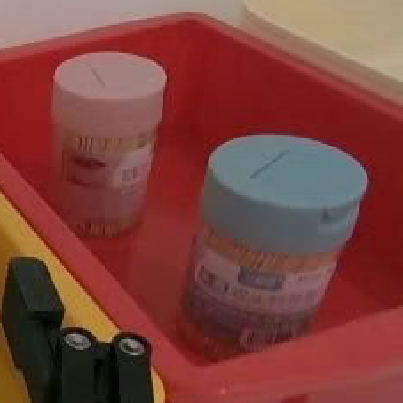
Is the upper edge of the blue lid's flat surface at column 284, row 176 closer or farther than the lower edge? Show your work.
Normal (right, down, forward): [0.13, -0.79, -0.60]
Result: farther

